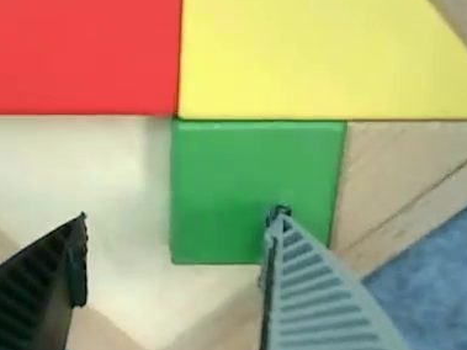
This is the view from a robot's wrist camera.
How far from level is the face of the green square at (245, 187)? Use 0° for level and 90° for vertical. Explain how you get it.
Normal (right, down, forward): [0.14, 0.44, -0.89]
Up: [0.15, 0.42, -0.90]
Result: 1 degree
